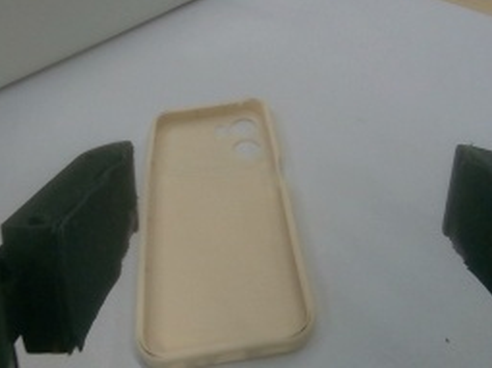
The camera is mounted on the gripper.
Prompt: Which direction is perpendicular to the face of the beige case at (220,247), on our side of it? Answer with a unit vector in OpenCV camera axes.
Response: [-0.09, -0.64, -0.77]

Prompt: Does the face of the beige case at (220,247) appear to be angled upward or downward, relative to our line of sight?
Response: upward

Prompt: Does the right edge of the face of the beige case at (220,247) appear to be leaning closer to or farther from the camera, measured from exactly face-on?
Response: closer to the camera

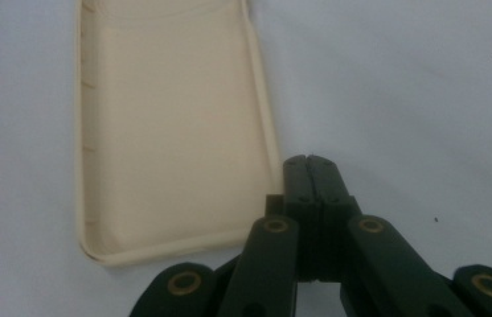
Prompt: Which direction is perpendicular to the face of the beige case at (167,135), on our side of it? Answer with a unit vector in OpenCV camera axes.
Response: [-0.18, -0.26, -0.95]

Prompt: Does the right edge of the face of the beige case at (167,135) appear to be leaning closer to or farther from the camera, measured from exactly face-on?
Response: closer to the camera

